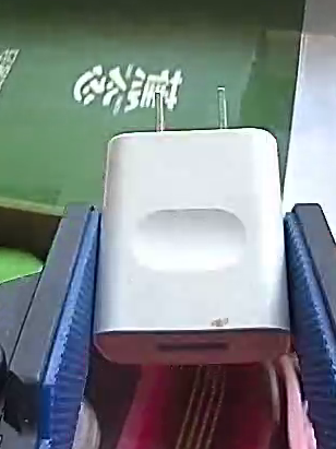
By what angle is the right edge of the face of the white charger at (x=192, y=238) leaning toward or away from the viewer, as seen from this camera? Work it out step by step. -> Normal (right, down, forward): x=-0.11, y=-0.46, z=-0.88
Result: Toward by 5°
